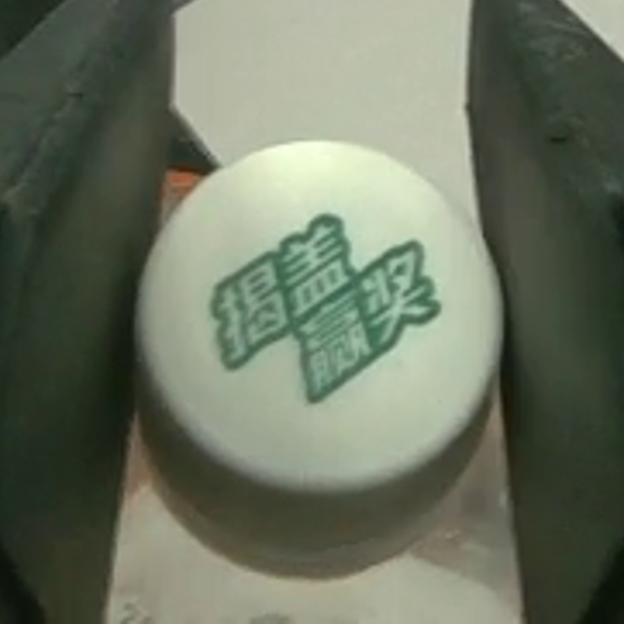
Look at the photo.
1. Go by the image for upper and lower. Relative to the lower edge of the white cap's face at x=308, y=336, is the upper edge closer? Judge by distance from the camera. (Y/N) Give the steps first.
Normal (right, down, forward): [-0.11, -0.39, -0.92]
Result: N
